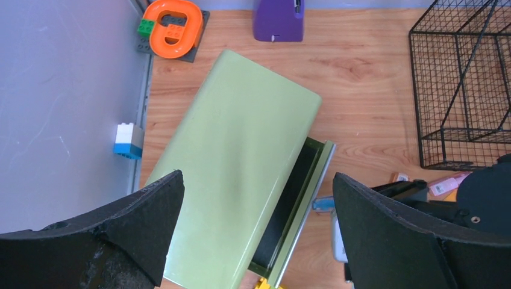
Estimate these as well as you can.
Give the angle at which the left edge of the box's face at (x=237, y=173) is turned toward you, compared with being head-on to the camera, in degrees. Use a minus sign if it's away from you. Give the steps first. Normal (right, down, forward): [0.12, -0.19, -0.97]
Result: 3
